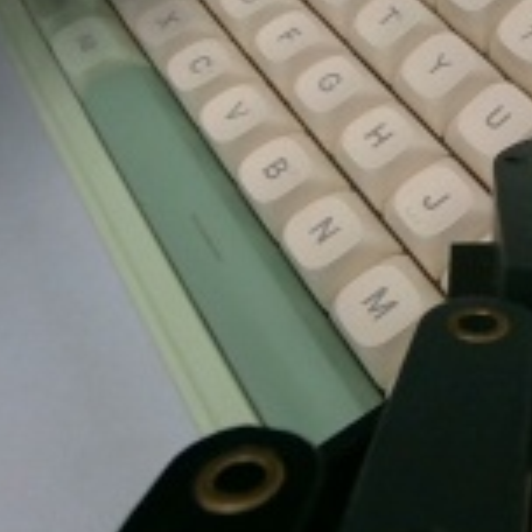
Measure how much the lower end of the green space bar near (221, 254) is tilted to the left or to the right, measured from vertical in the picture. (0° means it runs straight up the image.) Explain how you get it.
Ends: lower (338, 432); upper (100, 69)
Result: To the right by 33°
